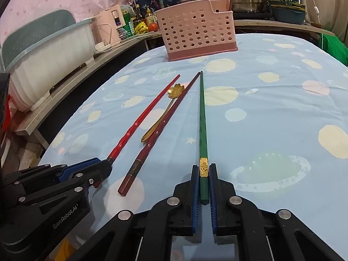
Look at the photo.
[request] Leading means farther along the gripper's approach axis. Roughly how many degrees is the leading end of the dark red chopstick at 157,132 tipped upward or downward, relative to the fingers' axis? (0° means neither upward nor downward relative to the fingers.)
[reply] up by 32°
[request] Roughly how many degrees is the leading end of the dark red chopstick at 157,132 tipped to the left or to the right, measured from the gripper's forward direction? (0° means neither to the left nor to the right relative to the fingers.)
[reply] right by 19°
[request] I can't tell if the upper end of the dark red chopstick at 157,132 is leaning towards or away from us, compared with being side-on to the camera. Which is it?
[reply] away
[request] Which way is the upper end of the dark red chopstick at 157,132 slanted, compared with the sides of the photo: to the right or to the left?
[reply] right
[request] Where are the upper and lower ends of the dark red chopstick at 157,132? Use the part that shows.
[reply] 199,72 and 120,194
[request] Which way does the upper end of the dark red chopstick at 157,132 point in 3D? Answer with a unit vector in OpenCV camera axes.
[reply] (0.40, -0.69, 0.60)
